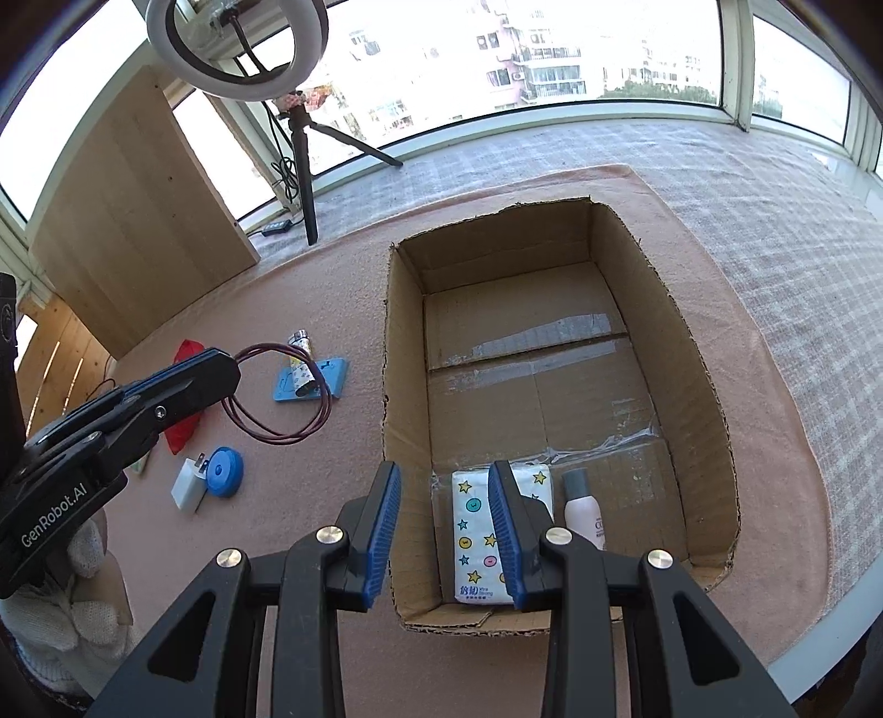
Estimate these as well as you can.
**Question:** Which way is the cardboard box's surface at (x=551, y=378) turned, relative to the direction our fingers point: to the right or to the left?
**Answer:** left

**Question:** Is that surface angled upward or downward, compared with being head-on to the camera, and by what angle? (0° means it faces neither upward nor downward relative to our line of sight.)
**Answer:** 27° up

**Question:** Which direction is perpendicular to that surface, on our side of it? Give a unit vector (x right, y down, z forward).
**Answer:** x=-0.30, y=-0.49, z=-0.82

